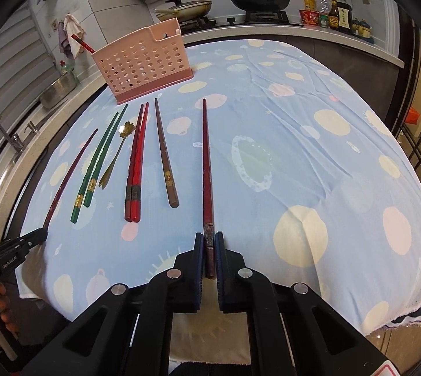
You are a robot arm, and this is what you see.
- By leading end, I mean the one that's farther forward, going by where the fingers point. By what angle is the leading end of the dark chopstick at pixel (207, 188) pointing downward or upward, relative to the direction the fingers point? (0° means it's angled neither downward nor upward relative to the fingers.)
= upward by 40°
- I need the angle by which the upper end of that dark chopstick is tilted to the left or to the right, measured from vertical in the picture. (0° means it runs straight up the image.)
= to the left by 2°
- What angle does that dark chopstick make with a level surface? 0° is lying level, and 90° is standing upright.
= 3°
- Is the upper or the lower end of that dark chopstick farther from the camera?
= the upper end
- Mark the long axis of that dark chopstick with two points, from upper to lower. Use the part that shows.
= (204, 98) and (210, 279)
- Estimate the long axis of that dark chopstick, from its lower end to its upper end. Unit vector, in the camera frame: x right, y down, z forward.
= [-0.04, -0.80, 0.60]
